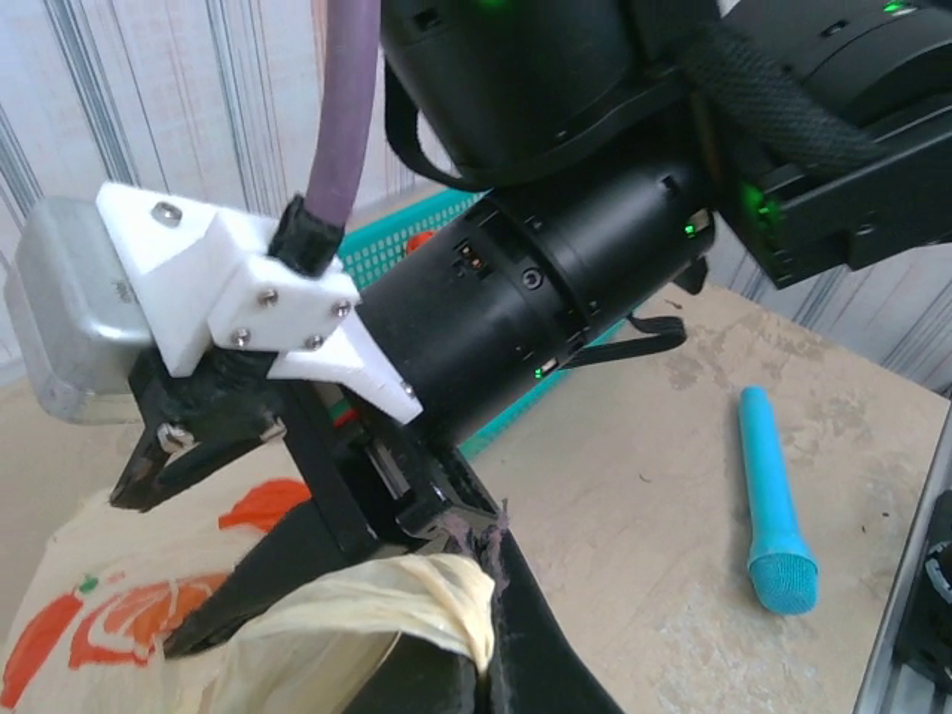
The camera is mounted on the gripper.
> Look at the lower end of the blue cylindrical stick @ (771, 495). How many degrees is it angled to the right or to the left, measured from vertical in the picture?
to the right by 10°
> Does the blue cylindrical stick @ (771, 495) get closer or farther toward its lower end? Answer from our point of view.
closer
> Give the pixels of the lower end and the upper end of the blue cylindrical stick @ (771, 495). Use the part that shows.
(792, 613) and (751, 387)
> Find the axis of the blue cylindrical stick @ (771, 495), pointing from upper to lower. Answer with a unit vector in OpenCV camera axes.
x=-0.24, y=0.60, z=-0.76
